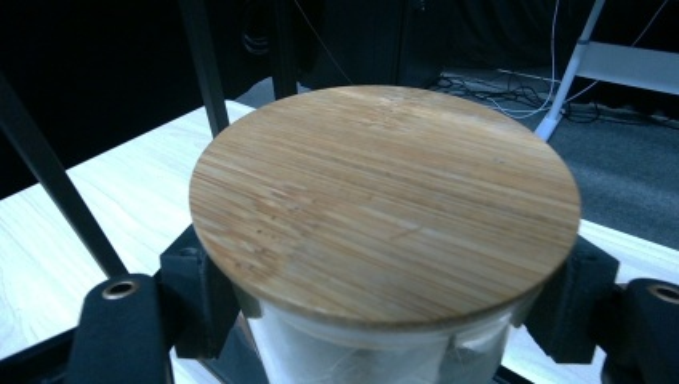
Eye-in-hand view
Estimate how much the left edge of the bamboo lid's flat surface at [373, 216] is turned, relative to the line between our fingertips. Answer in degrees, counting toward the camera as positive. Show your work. Normal (right, down, forward): x=-0.02, y=-0.74, z=-0.67
Line between the fingertips: x=1.00, y=0.01, z=0.01
Result: -1
